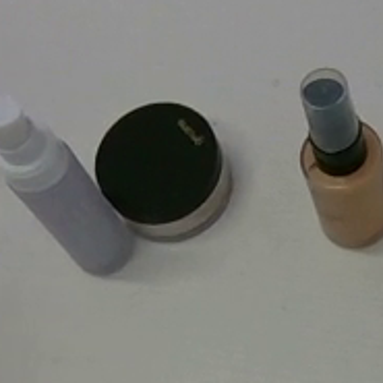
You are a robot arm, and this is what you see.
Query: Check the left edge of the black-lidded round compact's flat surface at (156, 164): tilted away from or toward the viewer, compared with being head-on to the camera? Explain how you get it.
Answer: Normal (right, down, forward): x=-0.30, y=-0.38, z=-0.87
Result: away
